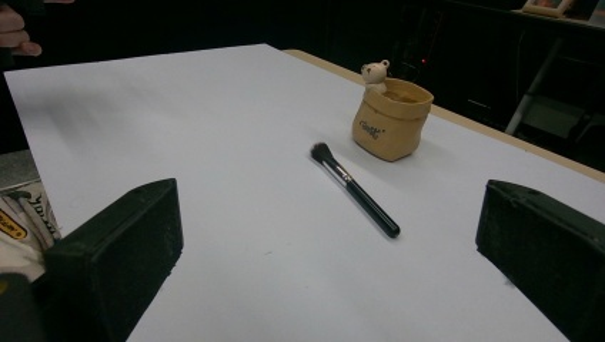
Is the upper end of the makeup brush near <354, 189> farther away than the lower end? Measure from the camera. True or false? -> true
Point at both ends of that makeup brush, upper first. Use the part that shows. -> <314, 145> and <397, 236>
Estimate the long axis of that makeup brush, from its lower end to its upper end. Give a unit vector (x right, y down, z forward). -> [-0.43, -0.56, 0.70]
